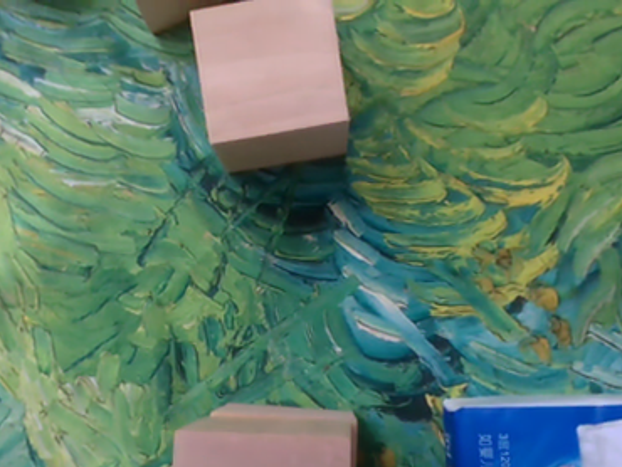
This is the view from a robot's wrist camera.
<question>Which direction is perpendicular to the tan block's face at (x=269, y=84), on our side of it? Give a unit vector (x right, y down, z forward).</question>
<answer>x=-0.02, y=-0.16, z=-0.99</answer>
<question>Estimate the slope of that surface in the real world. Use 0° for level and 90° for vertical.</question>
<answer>1°.</answer>
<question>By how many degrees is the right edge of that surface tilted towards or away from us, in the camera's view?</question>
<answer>4° towards.</answer>
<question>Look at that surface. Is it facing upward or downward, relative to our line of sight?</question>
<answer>Up.</answer>
